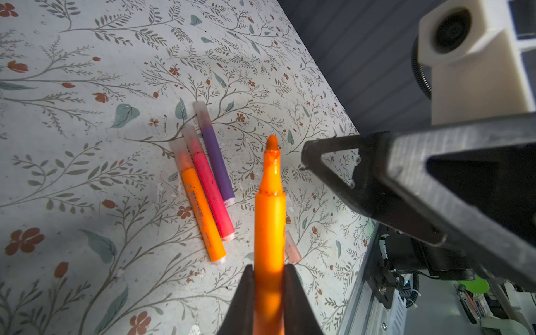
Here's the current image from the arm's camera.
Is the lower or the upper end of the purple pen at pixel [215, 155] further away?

Upper

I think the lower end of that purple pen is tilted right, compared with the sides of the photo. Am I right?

Yes

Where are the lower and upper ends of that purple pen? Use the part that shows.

[230, 205] and [198, 101]

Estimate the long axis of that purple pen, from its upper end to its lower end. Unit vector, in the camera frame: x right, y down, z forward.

(0.36, 0.90, -0.23)

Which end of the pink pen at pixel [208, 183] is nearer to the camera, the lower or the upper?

Lower

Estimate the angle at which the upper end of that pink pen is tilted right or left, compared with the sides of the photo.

21 degrees left

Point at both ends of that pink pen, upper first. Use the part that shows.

[187, 124] and [230, 240]

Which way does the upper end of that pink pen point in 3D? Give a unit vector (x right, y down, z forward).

(-0.42, -0.89, 0.17)

